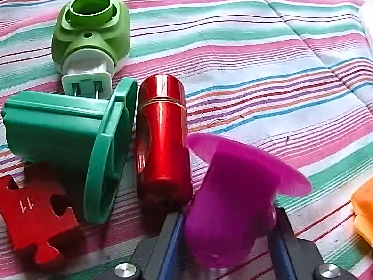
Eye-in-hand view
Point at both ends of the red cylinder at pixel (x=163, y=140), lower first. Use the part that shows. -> (x=166, y=206) and (x=162, y=73)
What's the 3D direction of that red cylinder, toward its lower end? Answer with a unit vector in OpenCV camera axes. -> (0.07, 0.82, -0.56)
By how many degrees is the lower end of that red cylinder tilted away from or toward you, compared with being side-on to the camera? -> toward me by 36°
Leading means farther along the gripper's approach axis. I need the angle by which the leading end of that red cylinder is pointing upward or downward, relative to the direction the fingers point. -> upward by 41°
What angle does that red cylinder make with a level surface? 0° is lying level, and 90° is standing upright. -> 0°
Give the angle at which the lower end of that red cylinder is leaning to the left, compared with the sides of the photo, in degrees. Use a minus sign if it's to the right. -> -2
